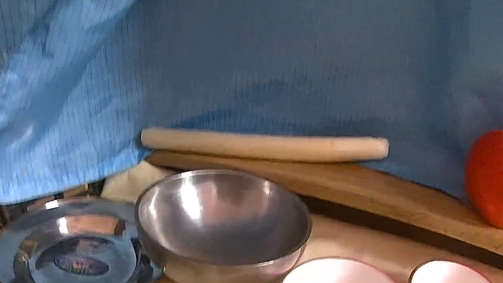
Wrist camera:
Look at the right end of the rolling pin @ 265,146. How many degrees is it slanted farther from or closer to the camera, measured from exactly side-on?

10° closer

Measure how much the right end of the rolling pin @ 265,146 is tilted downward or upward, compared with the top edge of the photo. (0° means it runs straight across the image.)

3° down

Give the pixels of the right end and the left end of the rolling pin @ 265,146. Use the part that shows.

388,158 and 141,143

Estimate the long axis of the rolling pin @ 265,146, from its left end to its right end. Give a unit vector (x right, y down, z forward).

[0.98, 0.02, -0.20]

